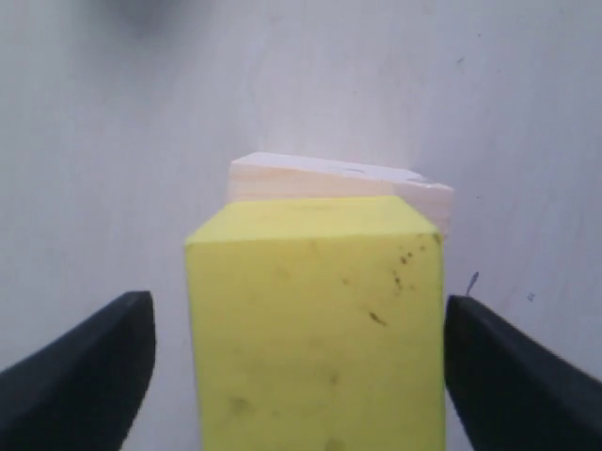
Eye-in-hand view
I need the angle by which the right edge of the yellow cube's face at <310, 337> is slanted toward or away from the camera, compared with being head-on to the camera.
toward by 1°
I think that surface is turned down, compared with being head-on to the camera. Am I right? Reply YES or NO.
YES
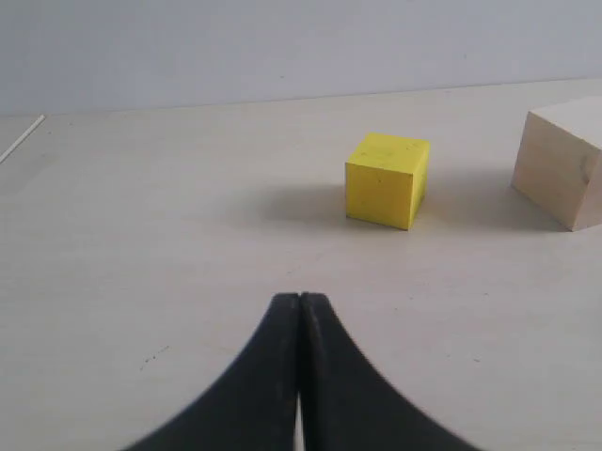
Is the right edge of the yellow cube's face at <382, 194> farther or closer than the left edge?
closer
